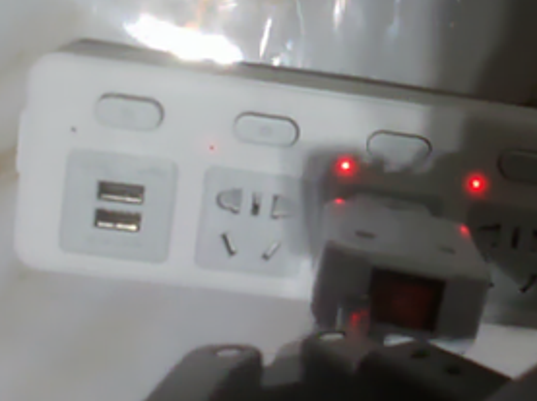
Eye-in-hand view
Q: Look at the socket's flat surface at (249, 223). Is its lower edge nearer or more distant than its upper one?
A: more distant
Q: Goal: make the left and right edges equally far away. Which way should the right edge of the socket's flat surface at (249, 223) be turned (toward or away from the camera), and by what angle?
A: turn it 5 degrees away from the camera
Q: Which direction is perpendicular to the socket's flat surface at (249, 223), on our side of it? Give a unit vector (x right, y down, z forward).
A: (-0.06, 0.30, -0.95)
